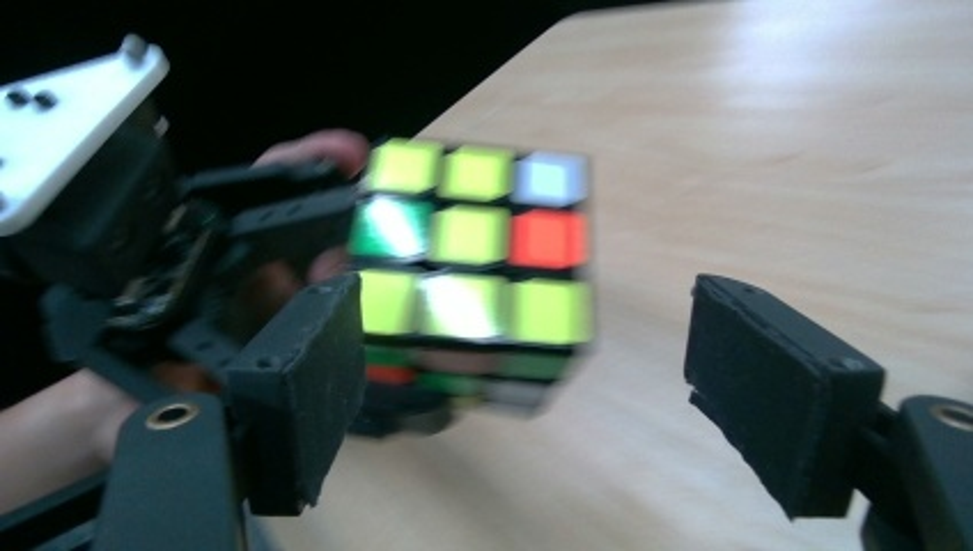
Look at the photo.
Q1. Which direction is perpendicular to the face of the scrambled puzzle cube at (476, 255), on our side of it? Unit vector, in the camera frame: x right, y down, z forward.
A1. x=0.01, y=-0.50, z=-0.86

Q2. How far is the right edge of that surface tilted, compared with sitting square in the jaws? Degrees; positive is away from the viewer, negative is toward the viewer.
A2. 0

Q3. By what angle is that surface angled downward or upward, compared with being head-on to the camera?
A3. 32 degrees upward

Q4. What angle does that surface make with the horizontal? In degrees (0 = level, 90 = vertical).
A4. 29 degrees

